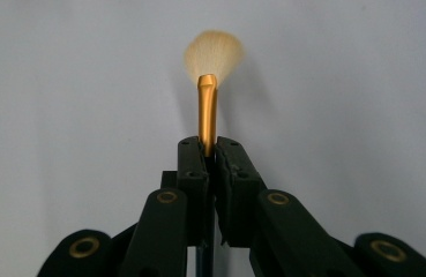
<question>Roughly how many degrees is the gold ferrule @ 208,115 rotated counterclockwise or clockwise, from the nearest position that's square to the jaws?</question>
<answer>1° counterclockwise</answer>
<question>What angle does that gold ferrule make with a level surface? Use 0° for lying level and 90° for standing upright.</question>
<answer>30°</answer>
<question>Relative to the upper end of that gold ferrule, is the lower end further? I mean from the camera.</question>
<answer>Yes</answer>
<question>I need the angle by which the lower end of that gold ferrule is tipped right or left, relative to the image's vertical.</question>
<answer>0°</answer>
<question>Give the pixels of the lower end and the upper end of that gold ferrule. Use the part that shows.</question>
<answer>208,156 and 208,74</answer>
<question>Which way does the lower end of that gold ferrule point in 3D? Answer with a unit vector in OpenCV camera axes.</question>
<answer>x=-0.01, y=0.97, z=0.26</answer>
